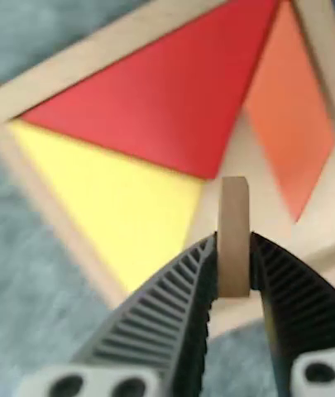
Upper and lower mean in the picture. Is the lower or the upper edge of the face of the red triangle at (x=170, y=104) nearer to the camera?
upper
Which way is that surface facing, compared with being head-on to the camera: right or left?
left
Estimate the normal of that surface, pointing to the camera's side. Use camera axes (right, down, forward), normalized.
x=-0.22, y=0.41, z=-0.88
